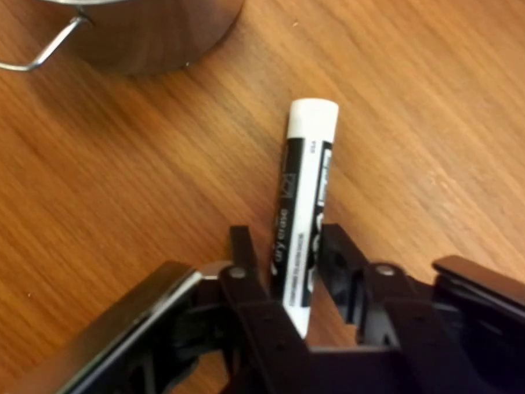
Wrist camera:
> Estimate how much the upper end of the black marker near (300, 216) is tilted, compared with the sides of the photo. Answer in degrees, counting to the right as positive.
6
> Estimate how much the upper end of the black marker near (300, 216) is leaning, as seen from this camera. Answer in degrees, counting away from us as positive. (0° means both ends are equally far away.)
-2
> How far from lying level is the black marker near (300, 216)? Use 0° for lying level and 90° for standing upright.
3°
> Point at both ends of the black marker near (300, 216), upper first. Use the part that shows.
(313, 98) and (287, 335)
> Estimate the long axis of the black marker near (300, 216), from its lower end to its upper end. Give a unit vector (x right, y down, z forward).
x=0.10, y=-0.99, z=0.00
